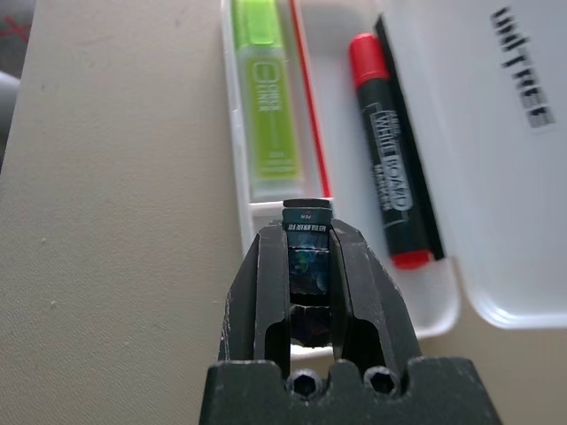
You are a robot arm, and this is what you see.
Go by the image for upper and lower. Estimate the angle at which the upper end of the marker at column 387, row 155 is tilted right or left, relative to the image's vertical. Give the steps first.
Ends: upper column 361, row 34; lower column 410, row 269
Result: 12° left
